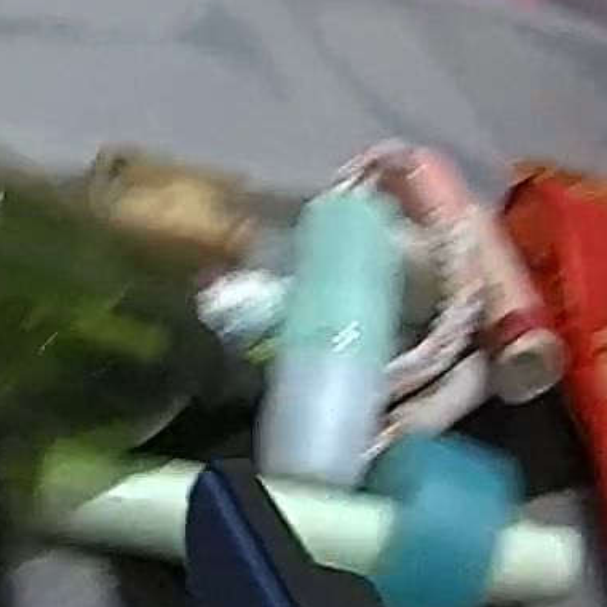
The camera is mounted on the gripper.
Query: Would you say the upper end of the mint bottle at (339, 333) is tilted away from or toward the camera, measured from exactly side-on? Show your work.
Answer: Ends: upper (360, 179); lower (310, 486)
Axis, lower to upper (right, down, forward): (0.15, -0.79, 0.59)
Result: Away from the camera.
